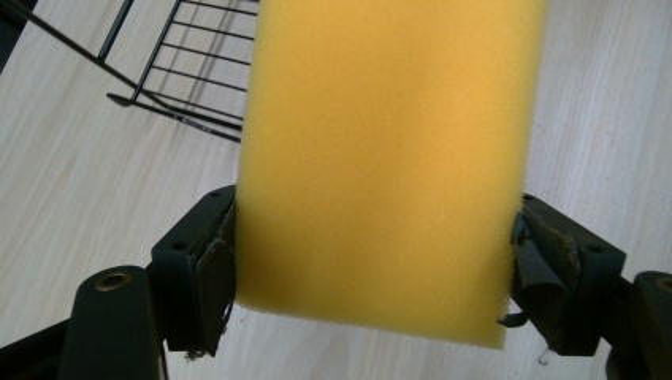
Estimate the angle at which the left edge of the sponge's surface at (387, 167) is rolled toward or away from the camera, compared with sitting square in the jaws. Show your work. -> Normal (right, down, forward): [-0.10, 0.05, -0.99]
Line between the fingertips: [1.00, 0.00, 0.00]
Result: 6° away from the camera
